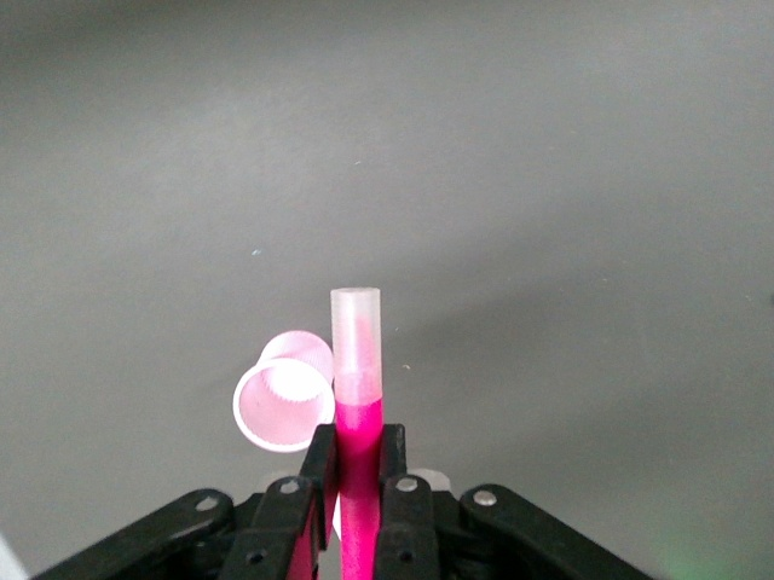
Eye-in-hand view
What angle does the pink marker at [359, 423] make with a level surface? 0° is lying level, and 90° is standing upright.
8 deg

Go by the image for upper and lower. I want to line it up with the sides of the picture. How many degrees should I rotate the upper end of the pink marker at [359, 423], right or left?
turn it 1 deg right

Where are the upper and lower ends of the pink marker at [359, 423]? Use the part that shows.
[357, 288] and [361, 579]

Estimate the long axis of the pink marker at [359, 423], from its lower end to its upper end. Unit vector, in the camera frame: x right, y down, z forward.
x=-0.01, y=-1.00, z=-0.07

